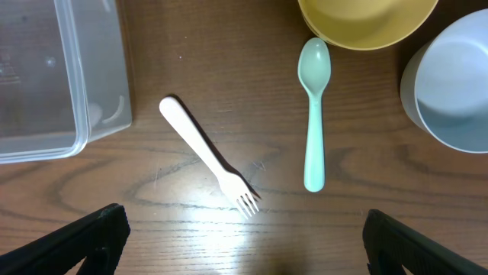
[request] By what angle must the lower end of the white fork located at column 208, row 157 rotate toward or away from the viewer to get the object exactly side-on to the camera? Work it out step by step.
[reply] Ends: lower column 255, row 213; upper column 162, row 99
Axis, upper to lower (right, down, forward): x=0.61, y=0.78, z=0.12
Result: Turn it 6° toward the viewer
